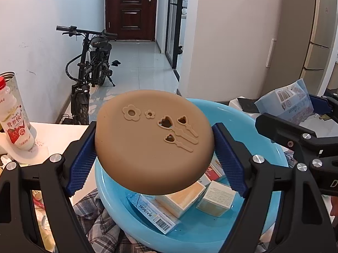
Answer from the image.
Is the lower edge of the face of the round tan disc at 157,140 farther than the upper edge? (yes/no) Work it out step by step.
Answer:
Normal (right, down, forward): (0.19, -0.57, -0.80)
Result: no
